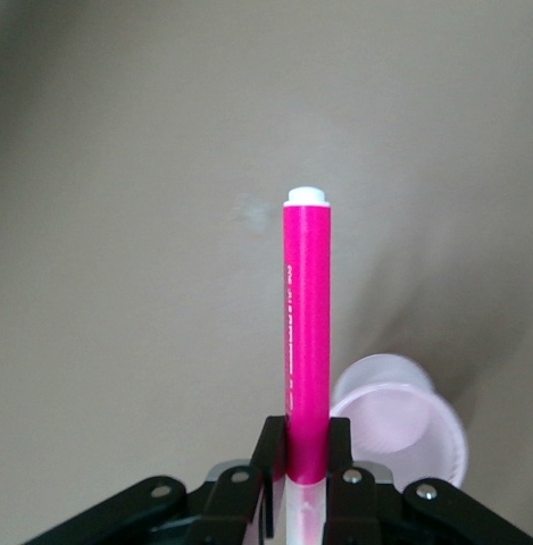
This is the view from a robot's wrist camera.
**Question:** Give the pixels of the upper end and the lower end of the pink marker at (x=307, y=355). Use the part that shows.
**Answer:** (x=308, y=187) and (x=306, y=544)

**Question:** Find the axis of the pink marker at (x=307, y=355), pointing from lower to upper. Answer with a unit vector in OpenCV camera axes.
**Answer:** (-0.01, -0.99, -0.16)

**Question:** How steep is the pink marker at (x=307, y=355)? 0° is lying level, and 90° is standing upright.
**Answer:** 6°

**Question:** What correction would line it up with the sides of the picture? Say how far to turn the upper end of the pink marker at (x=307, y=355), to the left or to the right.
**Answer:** 0°

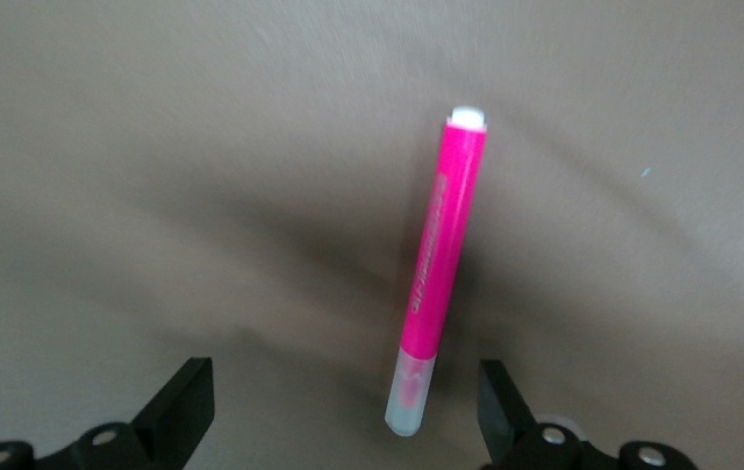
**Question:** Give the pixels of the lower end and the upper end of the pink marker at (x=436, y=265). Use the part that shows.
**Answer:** (x=399, y=434) and (x=471, y=107)

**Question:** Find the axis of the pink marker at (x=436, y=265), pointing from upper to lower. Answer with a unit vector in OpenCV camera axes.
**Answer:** (-0.17, 0.93, 0.31)

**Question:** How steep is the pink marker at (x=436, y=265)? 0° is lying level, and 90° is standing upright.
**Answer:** 1°

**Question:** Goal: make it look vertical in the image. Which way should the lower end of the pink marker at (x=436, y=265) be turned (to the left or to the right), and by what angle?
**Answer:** Turn it right by 12°

